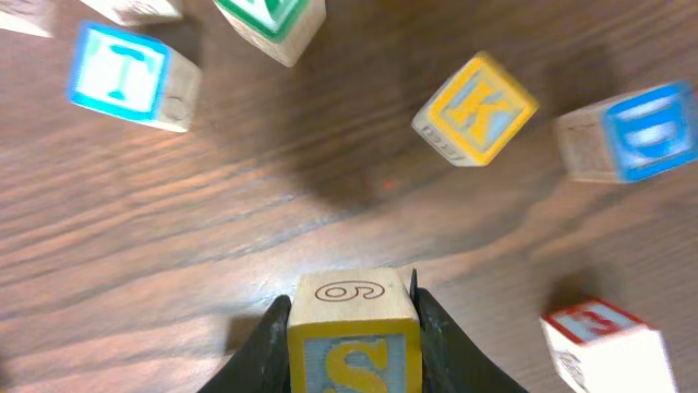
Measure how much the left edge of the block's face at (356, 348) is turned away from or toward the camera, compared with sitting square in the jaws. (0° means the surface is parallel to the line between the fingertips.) toward by 3 degrees
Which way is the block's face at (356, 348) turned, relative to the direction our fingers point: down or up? up
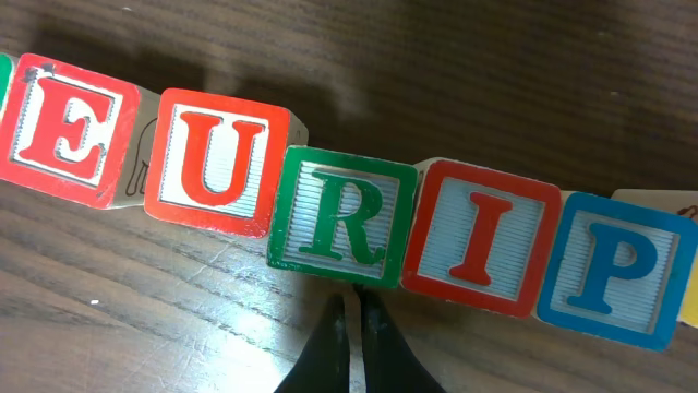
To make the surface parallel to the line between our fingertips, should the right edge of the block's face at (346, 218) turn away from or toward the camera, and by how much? turn it away from the camera by 3 degrees
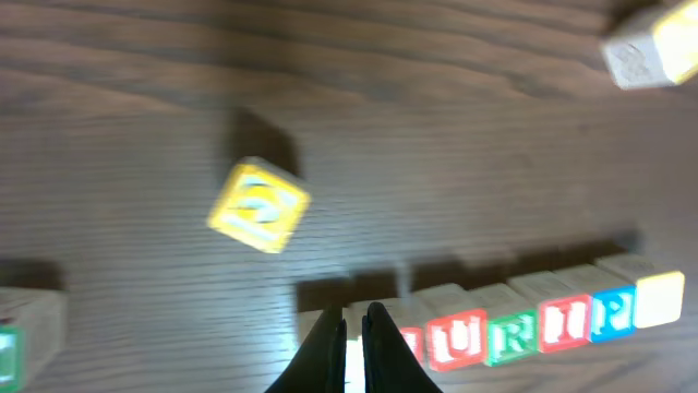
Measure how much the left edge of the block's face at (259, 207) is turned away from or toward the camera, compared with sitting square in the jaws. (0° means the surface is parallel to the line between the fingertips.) toward by 10 degrees
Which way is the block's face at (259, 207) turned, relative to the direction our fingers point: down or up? up
